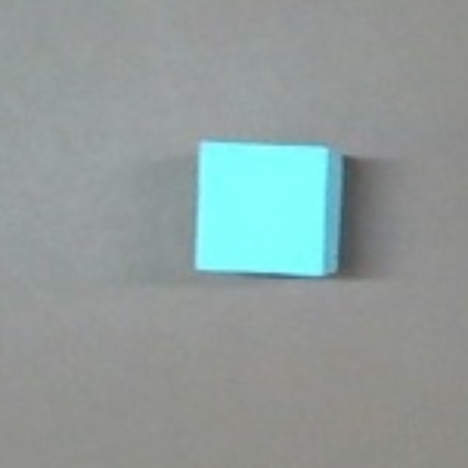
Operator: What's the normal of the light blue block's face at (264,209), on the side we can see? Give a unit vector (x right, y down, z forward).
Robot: [-0.20, -0.01, -0.98]
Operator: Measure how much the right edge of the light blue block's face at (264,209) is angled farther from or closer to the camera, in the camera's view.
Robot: Closer by 10 degrees.
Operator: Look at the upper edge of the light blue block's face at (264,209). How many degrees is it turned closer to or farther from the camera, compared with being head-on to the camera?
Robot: Farther by 2 degrees.
